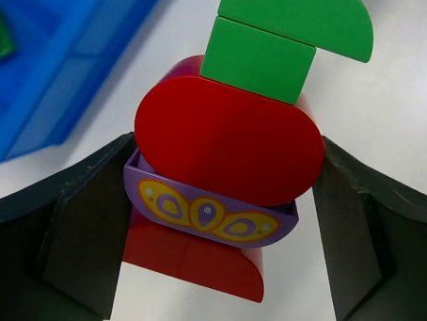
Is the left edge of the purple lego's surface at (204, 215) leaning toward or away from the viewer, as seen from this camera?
away from the viewer
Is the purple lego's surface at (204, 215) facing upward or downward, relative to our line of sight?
downward
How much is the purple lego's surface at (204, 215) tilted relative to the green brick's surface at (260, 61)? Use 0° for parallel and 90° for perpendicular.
4°
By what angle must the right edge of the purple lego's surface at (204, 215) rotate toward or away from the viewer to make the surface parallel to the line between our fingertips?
turn it away from the viewer by 4°
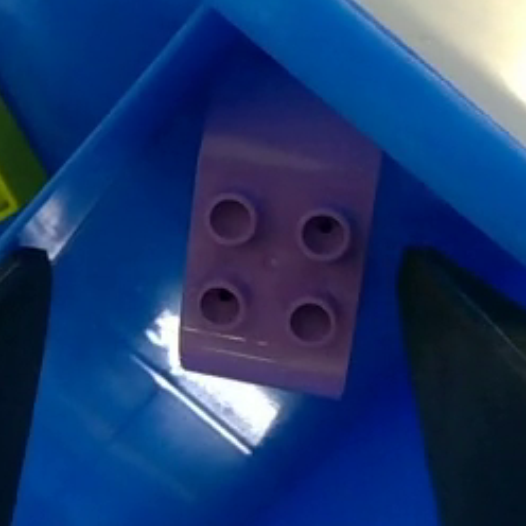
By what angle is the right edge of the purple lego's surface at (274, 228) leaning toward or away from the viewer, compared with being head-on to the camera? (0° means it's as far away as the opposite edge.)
toward the viewer by 6°
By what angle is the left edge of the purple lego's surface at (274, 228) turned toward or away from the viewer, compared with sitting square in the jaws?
away from the viewer by 9°
